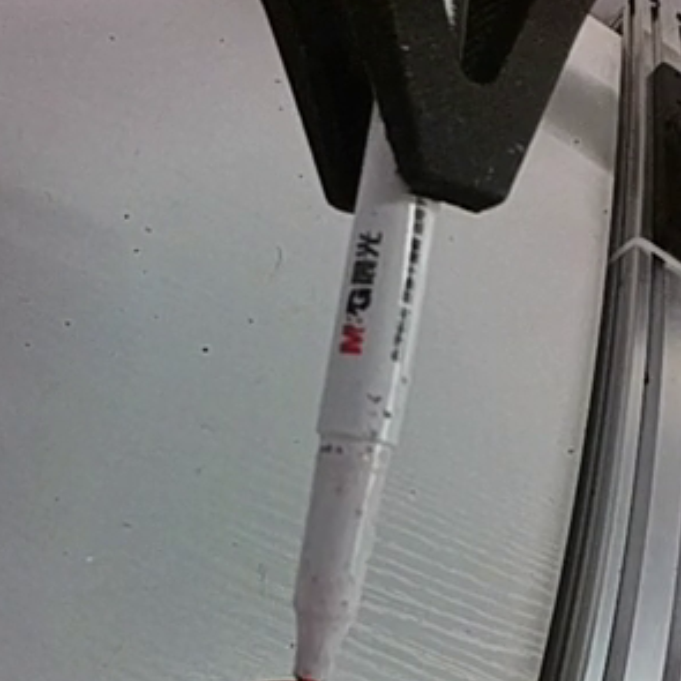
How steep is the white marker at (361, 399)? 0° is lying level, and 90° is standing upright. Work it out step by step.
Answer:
Ends: upper (406, 118); lower (311, 679)
Axis, lower to upper (right, down, forward): [0.17, -0.97, 0.15]
Up: [0.36, -0.51, -0.78]
Result: 26°
